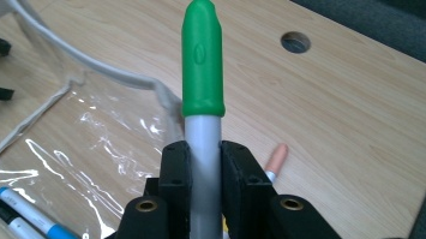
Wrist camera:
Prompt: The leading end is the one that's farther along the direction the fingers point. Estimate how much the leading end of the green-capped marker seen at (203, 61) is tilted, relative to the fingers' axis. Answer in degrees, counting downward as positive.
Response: -67

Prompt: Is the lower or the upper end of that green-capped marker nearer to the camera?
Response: Lower

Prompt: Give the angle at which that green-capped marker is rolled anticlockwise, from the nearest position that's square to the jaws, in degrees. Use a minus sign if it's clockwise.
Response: 3

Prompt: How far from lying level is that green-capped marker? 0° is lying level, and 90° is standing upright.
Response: 20 degrees

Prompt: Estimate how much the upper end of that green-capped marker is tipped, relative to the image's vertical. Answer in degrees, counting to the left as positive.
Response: 3

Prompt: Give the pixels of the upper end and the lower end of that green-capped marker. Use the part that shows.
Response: (200, 0) and (205, 116)

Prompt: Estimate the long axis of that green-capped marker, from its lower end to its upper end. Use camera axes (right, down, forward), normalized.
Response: (-0.05, -0.98, 0.17)

